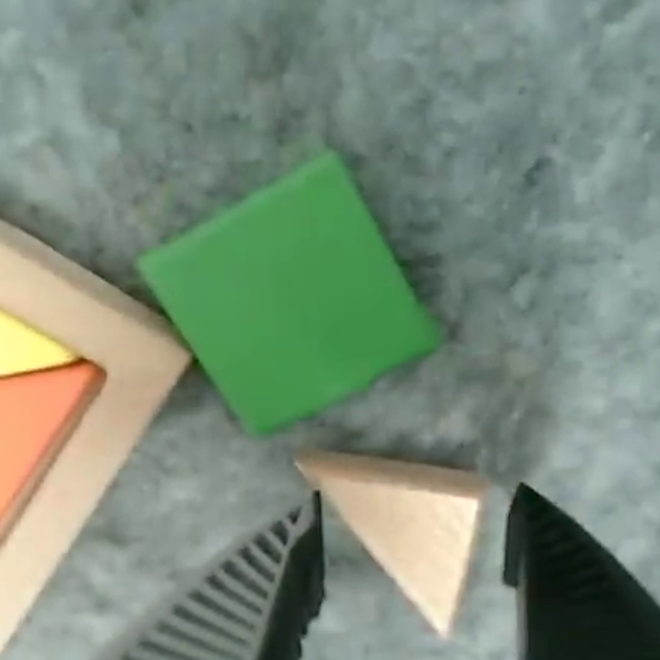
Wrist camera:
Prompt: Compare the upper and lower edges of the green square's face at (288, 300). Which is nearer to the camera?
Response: Upper.

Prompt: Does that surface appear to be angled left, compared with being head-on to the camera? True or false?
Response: True.

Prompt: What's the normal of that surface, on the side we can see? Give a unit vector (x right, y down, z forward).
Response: [-0.07, 0.56, -0.83]

